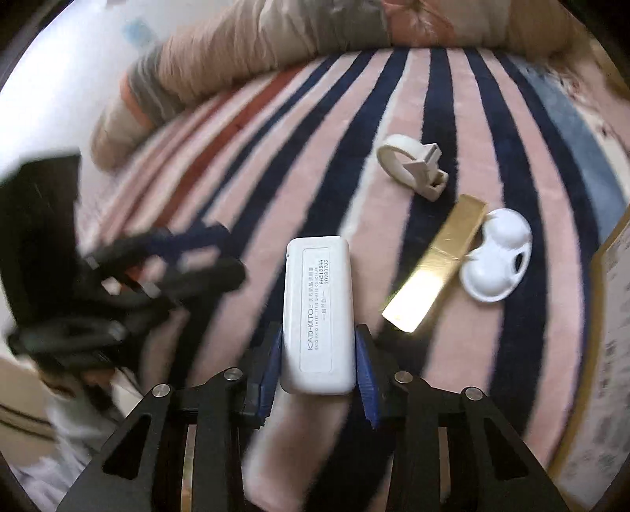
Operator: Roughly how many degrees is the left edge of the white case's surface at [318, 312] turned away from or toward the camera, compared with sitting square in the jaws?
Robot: 8 degrees away from the camera
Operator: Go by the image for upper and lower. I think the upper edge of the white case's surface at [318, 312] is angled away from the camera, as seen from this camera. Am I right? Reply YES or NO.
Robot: YES
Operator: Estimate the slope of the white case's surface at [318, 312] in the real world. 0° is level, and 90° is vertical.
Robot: 13 degrees
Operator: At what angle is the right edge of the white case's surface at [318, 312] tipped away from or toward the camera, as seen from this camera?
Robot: 7 degrees toward the camera
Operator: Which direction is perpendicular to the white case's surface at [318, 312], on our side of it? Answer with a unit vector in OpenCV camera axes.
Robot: x=-0.13, y=-0.53, z=-0.84
